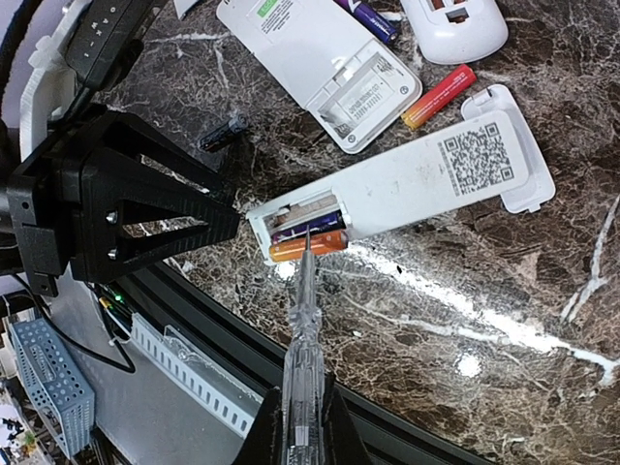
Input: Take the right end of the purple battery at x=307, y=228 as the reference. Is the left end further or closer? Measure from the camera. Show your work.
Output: Ends: left x=271, y=238; right x=343, y=218
Axis, right to left (right, down, forward): (-0.84, 0.23, 0.49)
Result: Further
